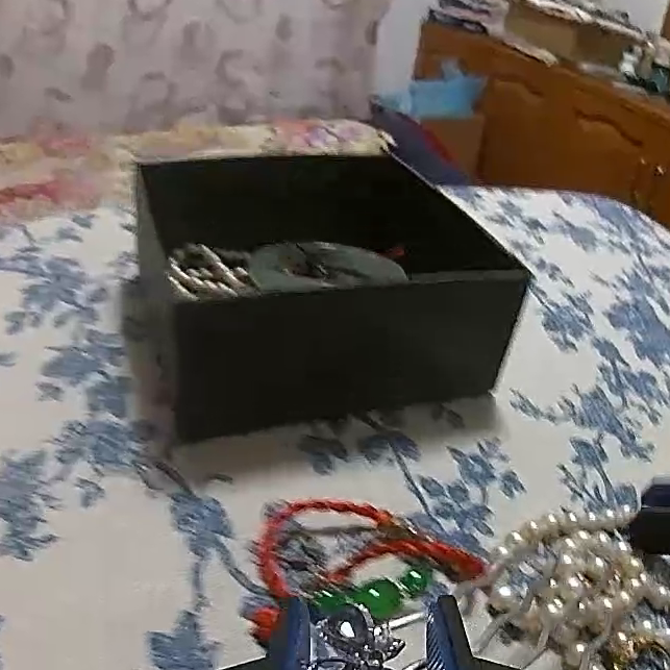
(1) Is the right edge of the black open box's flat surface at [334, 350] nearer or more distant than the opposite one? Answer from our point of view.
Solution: More distant.
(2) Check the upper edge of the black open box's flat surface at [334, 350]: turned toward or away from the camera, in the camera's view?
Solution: Toward.
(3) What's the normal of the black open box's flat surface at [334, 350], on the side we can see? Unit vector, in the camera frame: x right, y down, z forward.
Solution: [0.34, 0.57, -0.75]
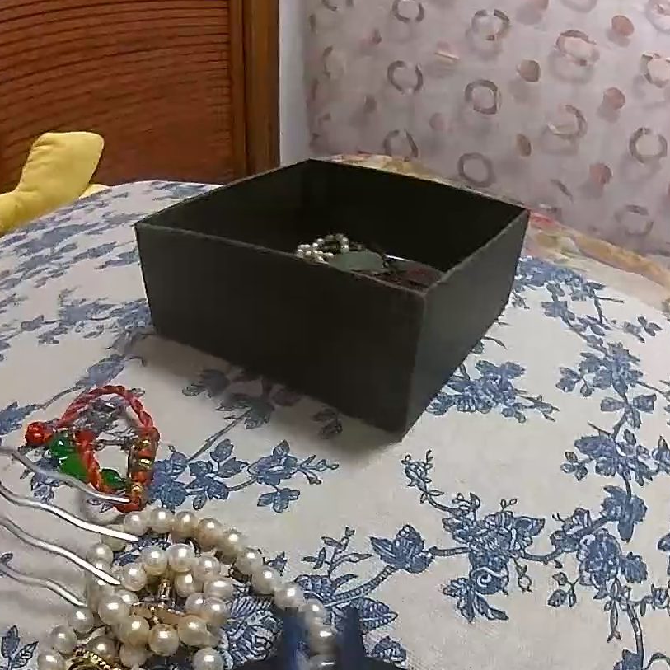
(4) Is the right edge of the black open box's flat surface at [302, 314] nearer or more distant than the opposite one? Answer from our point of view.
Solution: Nearer.
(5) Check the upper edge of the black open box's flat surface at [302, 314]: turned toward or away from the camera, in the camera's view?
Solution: Toward.
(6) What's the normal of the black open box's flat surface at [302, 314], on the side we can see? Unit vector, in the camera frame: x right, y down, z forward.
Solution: [-0.54, 0.46, -0.71]
